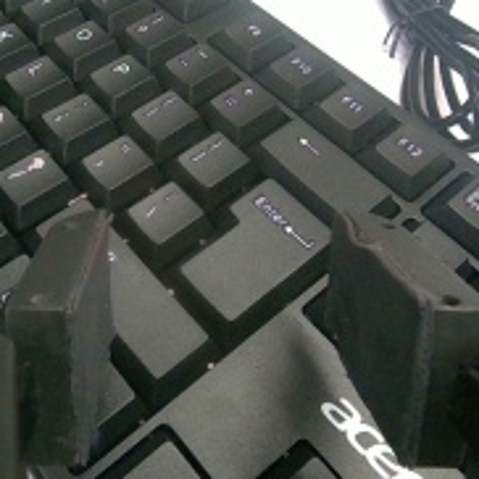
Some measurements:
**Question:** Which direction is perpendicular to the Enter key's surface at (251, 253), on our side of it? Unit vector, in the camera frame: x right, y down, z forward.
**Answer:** (0.12, -0.50, -0.86)

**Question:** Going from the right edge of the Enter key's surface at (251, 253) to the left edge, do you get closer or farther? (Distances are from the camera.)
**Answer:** Closer.

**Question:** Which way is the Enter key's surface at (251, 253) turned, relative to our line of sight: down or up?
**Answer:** Up.

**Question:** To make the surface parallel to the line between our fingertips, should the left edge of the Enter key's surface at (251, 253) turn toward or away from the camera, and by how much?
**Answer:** 0 deg.

